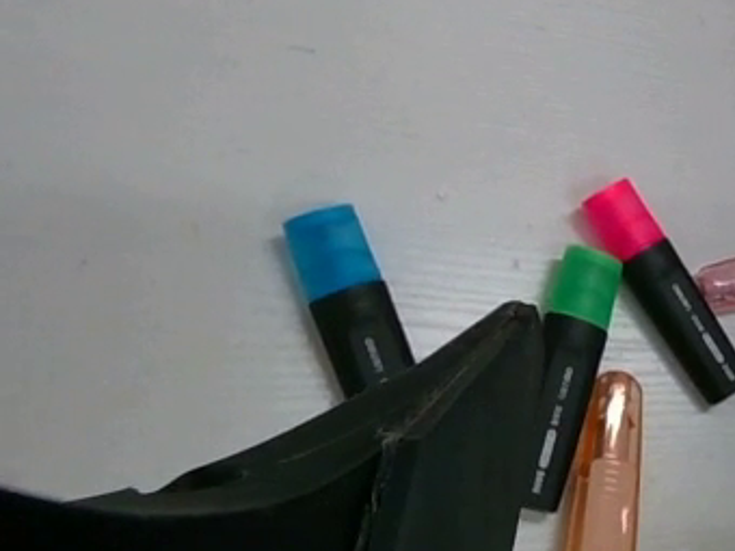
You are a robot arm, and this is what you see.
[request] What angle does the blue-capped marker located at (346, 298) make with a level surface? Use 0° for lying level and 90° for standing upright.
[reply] 3°
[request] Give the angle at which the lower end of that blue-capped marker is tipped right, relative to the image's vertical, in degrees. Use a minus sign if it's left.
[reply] 23
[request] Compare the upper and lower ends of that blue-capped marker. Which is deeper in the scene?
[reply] Upper
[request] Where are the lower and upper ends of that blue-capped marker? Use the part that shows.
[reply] (381, 383) and (310, 211)
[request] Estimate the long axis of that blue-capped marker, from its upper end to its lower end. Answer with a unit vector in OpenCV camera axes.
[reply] (0.36, 0.90, -0.23)
